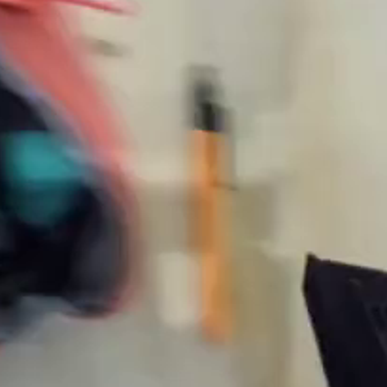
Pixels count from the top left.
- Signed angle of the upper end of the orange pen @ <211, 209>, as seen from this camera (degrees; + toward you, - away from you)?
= 6
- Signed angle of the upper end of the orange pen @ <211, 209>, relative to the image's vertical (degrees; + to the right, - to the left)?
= -2
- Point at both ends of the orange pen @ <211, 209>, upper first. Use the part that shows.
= <205, 74> and <217, 342>
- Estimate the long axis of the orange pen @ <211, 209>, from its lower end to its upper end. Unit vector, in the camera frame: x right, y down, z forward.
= x=-0.05, y=-1.00, z=-0.08
